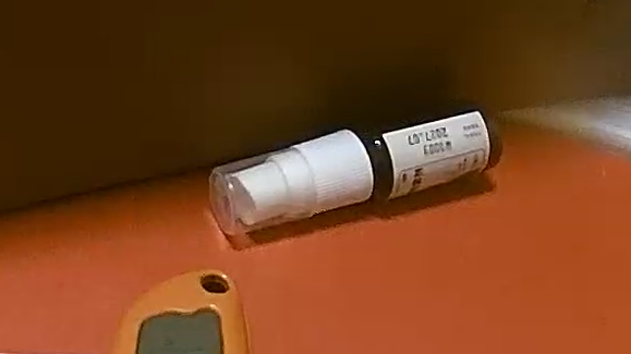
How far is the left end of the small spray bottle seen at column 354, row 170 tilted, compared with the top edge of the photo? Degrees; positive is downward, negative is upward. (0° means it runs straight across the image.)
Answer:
13
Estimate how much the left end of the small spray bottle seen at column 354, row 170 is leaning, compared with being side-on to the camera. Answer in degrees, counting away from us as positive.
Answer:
-22
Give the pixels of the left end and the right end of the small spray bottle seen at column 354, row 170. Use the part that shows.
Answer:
column 210, row 206 and column 497, row 138
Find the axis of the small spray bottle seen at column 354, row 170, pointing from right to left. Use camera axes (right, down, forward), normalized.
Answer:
[-0.92, 0.23, -0.33]
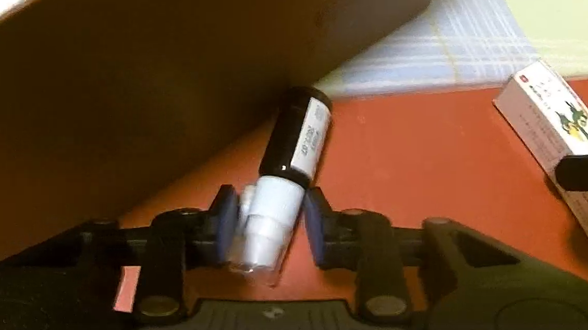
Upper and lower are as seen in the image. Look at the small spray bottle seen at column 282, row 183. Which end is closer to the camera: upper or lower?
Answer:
lower
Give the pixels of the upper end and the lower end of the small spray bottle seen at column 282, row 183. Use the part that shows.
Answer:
column 314, row 88 and column 248, row 277
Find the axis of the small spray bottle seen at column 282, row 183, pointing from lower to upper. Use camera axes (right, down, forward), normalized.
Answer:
[0.28, -0.85, 0.44]
